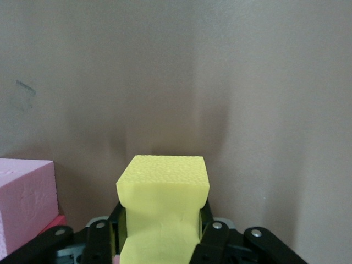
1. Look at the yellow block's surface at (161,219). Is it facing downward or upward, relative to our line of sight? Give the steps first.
Normal (right, down, forward): x=-0.04, y=0.19, z=-0.98
Result: Downward
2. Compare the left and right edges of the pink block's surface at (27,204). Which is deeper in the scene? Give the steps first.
Normal (right, down, forward): x=1.00, y=0.02, z=-0.10
Result: The right edge
